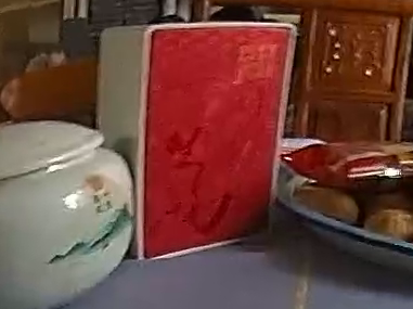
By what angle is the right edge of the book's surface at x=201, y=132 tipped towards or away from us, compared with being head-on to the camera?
24° away from us

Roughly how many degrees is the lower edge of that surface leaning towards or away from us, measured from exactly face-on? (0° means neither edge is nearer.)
10° away from us

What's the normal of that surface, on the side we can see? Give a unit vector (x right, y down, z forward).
(0.42, 0.19, -0.89)

